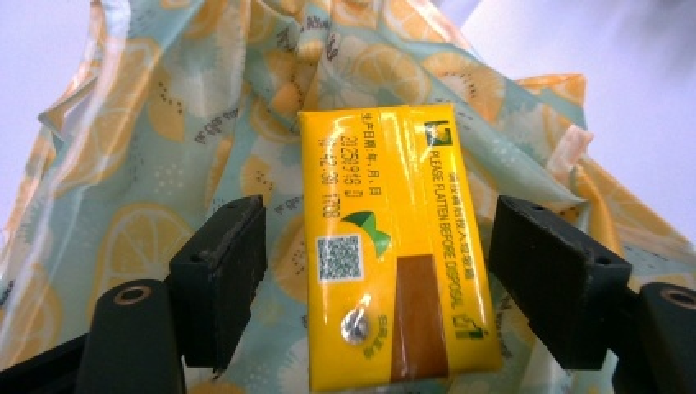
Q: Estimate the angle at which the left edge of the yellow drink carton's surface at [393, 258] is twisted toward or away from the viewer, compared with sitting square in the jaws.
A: 2° toward the viewer
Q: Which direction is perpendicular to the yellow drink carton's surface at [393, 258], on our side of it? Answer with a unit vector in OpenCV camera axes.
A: (0.04, -0.27, -0.96)
